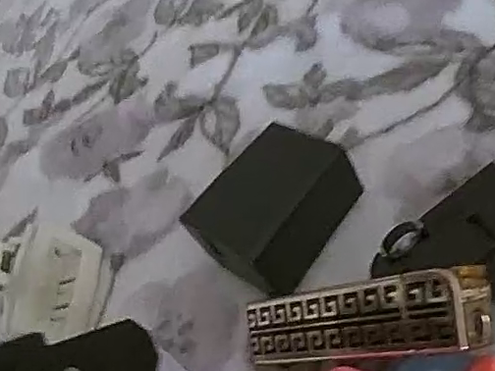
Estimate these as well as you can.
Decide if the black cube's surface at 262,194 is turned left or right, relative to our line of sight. left
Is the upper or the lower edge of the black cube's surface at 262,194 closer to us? the lower edge
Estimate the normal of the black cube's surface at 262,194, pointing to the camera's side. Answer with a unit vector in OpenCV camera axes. [-0.40, -0.63, -0.67]
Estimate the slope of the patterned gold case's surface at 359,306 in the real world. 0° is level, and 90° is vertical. 36°
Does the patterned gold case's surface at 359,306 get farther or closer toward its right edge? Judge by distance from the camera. closer
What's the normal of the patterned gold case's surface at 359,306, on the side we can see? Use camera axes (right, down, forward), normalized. [-0.79, -0.04, -0.62]
